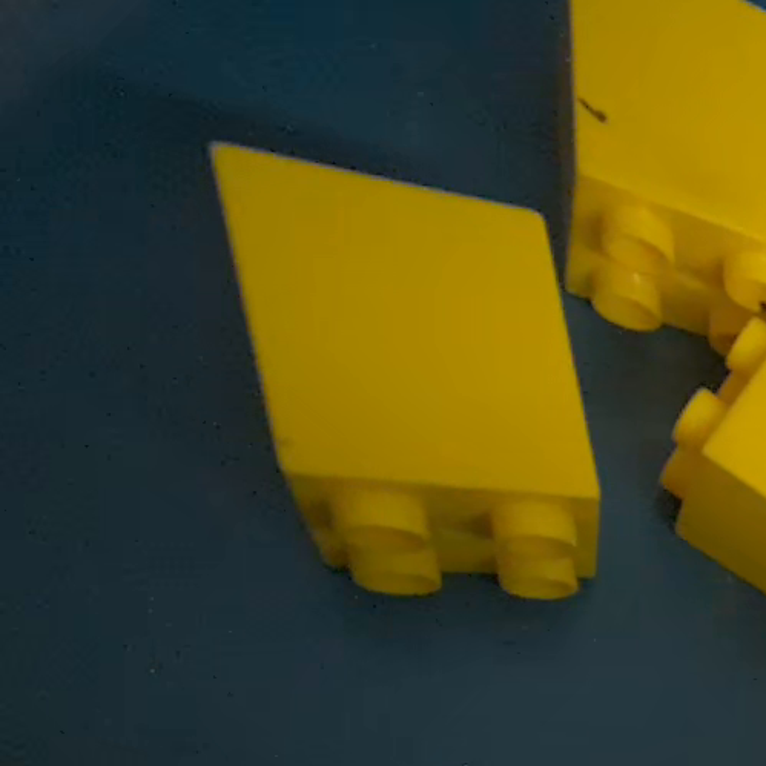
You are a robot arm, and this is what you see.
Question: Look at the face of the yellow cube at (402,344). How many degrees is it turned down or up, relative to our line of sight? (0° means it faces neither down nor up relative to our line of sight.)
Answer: 27 degrees up

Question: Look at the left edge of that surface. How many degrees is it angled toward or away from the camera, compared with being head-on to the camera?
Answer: 2 degrees away

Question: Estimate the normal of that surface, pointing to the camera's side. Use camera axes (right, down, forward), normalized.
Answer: [-0.05, -0.43, -0.90]

